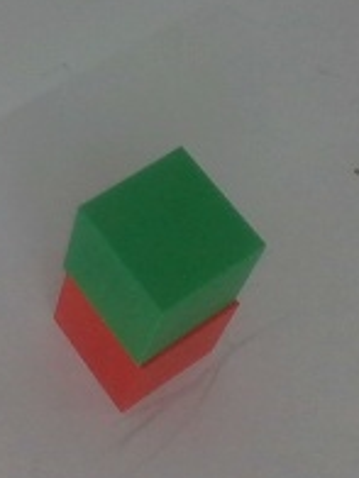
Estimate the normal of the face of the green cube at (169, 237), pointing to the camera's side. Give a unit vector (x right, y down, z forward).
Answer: x=0.17, y=-0.40, z=-0.90
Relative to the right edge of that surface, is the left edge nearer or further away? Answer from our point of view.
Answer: Nearer
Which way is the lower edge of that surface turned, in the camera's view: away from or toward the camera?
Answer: Toward
